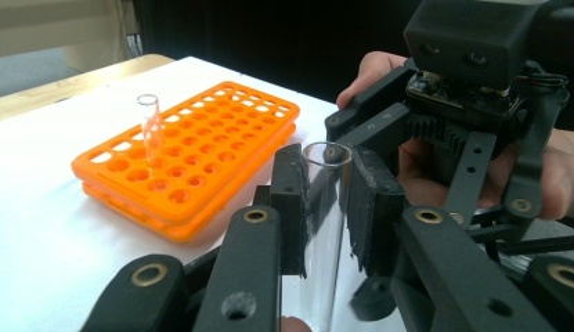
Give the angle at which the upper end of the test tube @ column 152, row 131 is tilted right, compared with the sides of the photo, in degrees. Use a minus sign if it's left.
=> -6
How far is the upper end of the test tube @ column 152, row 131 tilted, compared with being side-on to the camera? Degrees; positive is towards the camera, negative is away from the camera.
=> 46
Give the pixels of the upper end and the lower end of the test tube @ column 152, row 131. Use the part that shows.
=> column 148, row 94 and column 155, row 167
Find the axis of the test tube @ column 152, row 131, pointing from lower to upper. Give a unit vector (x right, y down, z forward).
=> [0.26, -0.62, -0.74]
